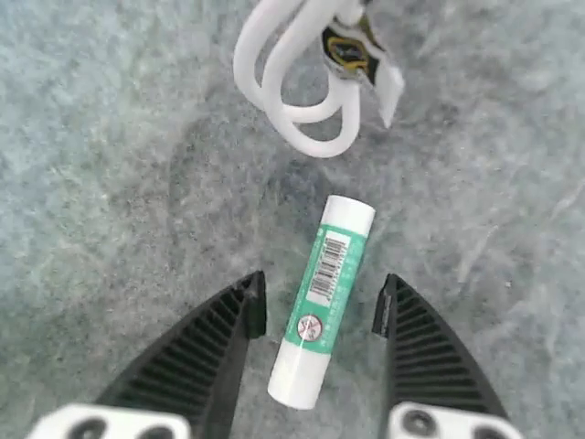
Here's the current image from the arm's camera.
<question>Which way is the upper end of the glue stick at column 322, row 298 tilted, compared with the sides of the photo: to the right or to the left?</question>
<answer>To the right</answer>
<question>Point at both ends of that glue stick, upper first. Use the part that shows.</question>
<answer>column 353, row 199 and column 288, row 406</answer>
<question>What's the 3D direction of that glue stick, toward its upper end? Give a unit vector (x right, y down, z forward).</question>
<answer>x=0.31, y=-0.95, z=0.09</answer>
